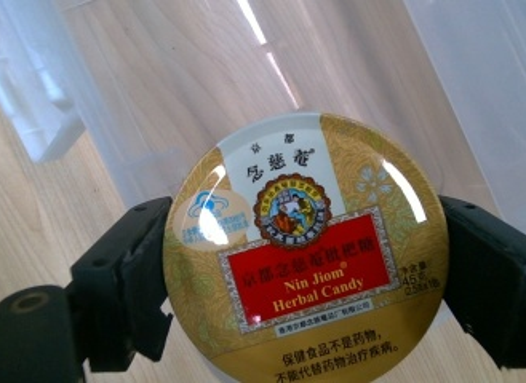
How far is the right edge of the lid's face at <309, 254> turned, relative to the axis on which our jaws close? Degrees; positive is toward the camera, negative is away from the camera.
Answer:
-1
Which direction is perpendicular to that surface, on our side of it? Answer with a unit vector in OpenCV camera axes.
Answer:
x=0.00, y=0.04, z=-1.00
